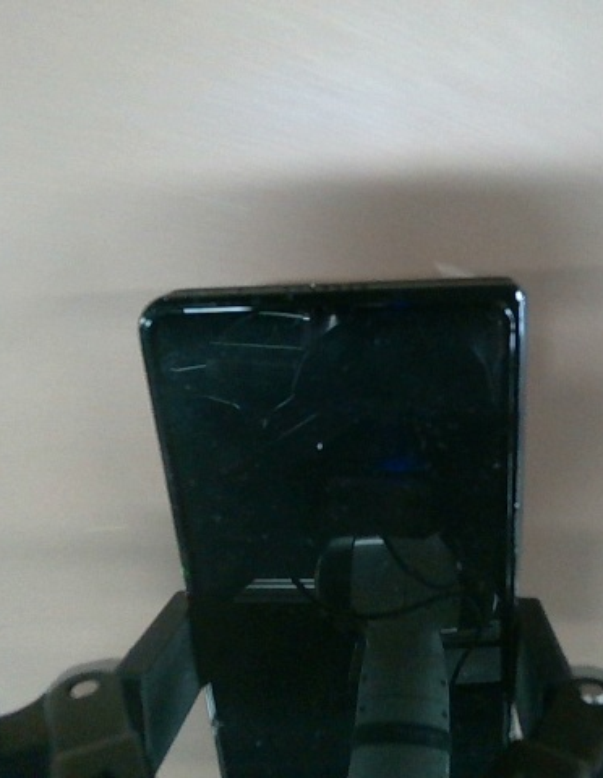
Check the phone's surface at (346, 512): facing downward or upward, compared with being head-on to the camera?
down
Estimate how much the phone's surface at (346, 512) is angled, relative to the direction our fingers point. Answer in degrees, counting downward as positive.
9
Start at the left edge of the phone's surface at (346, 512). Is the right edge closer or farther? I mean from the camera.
closer
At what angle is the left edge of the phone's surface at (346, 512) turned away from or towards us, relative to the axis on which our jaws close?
away by 3 deg
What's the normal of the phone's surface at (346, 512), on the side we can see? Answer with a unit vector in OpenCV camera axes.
x=-0.20, y=0.27, z=-0.94
